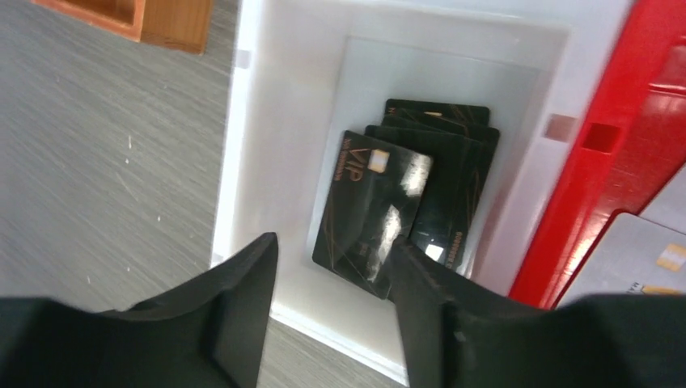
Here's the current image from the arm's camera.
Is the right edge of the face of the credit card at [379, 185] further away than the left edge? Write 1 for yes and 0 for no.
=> 0
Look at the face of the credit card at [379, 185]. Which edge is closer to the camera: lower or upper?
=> Upper
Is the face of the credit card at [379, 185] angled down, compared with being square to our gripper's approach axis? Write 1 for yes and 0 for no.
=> 0
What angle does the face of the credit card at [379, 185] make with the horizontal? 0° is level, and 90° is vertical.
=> 3°
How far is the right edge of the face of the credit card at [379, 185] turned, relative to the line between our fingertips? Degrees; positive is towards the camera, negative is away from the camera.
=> 23
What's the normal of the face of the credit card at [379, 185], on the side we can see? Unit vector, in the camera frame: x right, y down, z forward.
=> x=-0.38, y=0.24, z=-0.89
